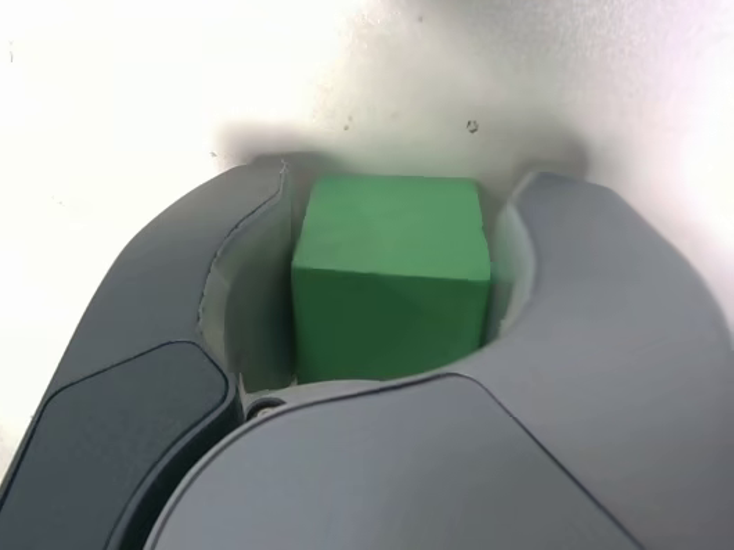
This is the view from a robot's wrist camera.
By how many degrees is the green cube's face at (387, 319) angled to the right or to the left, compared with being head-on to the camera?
3 degrees left
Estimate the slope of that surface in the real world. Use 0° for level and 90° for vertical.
4 degrees
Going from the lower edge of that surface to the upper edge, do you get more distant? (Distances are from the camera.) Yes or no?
no
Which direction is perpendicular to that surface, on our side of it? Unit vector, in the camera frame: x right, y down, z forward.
(-0.07, 0.55, -0.83)
